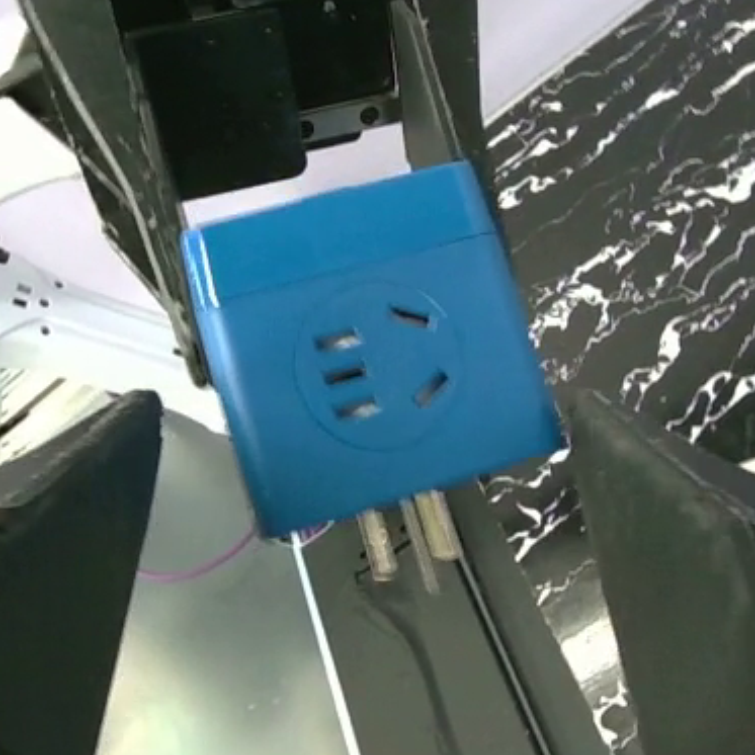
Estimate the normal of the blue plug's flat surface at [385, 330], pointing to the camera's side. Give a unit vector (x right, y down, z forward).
(0.10, -0.17, -0.98)

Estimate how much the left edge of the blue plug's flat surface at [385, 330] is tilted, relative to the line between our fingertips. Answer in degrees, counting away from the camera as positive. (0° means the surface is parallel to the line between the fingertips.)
-6

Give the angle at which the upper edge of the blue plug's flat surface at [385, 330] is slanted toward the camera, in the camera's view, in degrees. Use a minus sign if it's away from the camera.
-13

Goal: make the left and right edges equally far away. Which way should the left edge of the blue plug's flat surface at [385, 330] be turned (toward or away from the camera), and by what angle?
Turn it 7 degrees away from the camera

